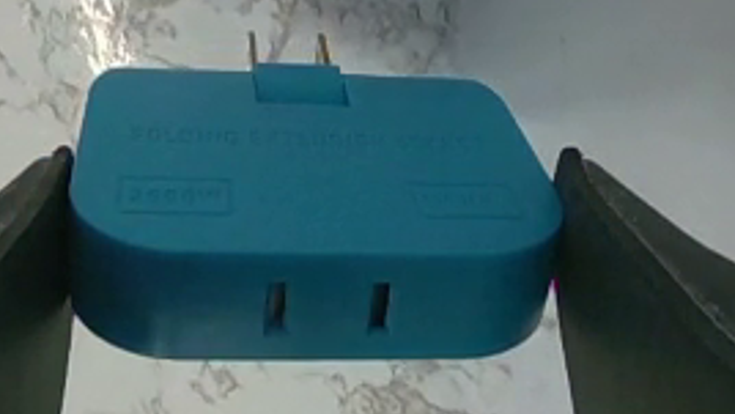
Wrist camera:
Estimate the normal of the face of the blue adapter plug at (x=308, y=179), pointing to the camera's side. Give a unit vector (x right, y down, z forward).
[0.10, -0.79, -0.60]

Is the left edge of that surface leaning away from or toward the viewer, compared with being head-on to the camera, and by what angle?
Toward by 7°.

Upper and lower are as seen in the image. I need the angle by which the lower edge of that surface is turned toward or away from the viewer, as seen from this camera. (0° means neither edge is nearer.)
Toward by 54°.

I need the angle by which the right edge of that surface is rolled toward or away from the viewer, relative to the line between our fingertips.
Away by 5°.

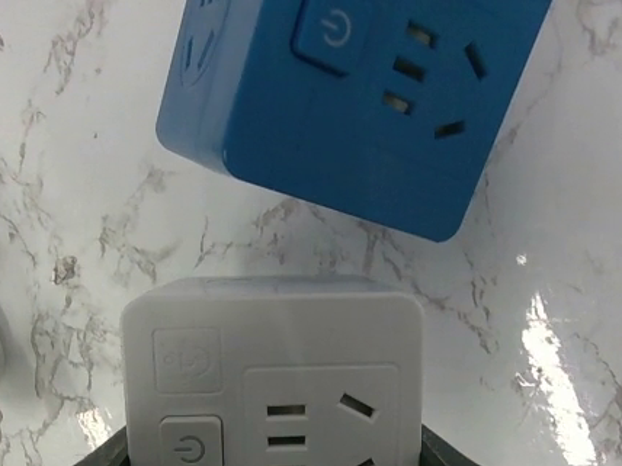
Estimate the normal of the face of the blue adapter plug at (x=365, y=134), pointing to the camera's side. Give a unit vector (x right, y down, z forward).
[0.42, 0.24, -0.88]

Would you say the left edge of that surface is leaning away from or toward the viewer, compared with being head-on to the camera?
Toward.

